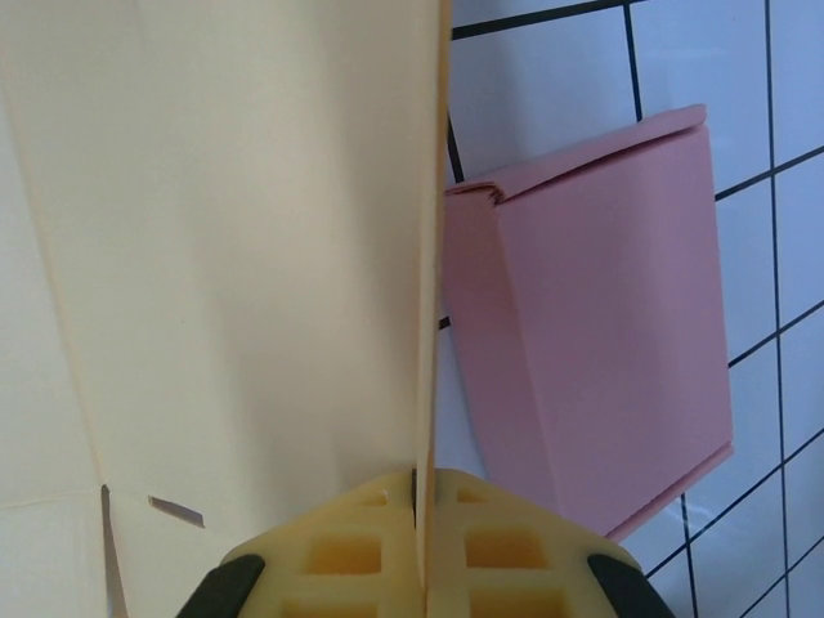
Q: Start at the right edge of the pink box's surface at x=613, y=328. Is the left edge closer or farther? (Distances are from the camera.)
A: Closer
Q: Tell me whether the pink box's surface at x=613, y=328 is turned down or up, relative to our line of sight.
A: Down
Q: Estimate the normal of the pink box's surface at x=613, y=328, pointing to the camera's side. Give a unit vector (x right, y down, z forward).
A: (0.44, 0.16, -0.88)
